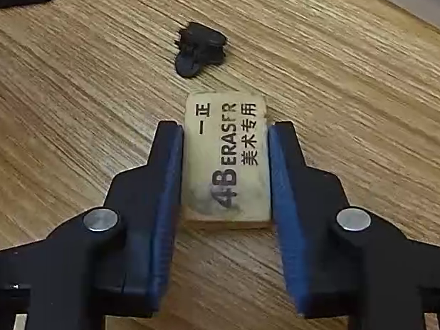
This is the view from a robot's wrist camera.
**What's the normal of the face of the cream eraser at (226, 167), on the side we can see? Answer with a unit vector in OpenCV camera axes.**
[-0.02, -0.32, -0.95]

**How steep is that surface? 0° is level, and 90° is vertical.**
3°

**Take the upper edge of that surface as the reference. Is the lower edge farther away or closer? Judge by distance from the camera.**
closer

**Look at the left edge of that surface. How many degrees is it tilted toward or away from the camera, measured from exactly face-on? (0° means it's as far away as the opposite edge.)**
away by 1°

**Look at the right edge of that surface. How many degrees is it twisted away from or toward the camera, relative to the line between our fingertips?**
toward by 2°

